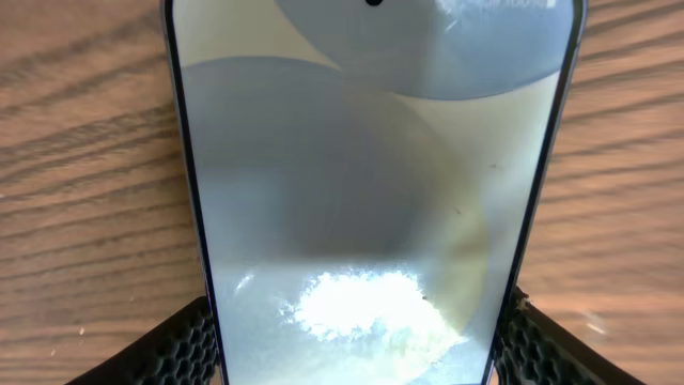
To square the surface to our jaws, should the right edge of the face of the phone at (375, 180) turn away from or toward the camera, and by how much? turn it away from the camera by 2°
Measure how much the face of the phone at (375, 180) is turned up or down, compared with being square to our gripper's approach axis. up by 6°
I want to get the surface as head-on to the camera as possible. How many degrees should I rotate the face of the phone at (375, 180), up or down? turn it up by 18°
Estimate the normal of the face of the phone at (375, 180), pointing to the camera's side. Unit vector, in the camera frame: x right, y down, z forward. [-0.04, 0.34, -0.94]
